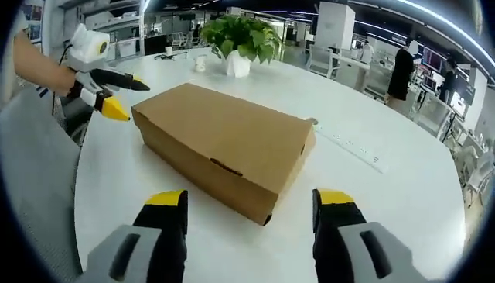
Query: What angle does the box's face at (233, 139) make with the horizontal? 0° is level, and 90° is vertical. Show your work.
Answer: Normal (right, down, forward): x=0.07, y=-0.78, z=-0.62
Up: x=0.07, y=-0.77, z=-0.63
Result: 0°.
